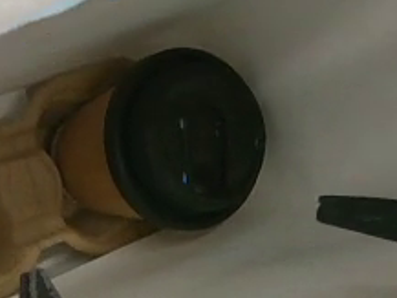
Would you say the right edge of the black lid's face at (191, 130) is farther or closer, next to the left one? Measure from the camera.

Farther.

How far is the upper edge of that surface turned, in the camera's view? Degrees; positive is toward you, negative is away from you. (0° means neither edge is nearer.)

-15

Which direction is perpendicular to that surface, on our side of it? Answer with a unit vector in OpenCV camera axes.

[0.52, -0.20, -0.83]

